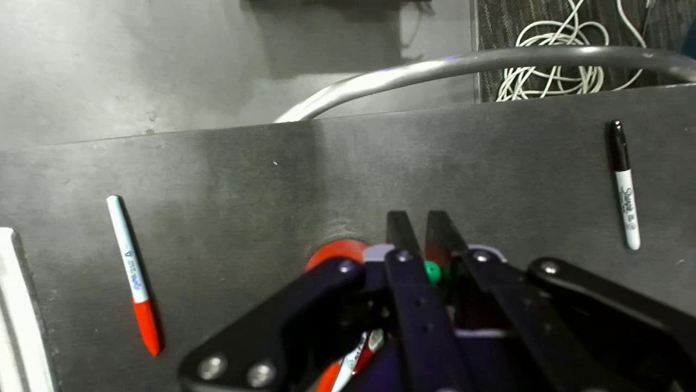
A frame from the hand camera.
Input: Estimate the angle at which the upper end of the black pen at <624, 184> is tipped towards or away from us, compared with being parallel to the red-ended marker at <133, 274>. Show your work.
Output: Ends: upper <614, 120>; lower <635, 249>
Axis, lower to upper (right, down, forward): (-0.29, -0.94, -0.19)
Other ends: upper <111, 195>; lower <156, 355>
Other axis, lower to upper: (-0.17, -0.97, -0.17)
Result: 5 degrees towards
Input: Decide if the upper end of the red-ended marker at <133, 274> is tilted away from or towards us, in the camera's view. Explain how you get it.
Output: Ends: upper <111, 195>; lower <156, 355>
Axis, lower to upper (right, down, forward): (-0.17, -0.97, -0.17)
Result: towards
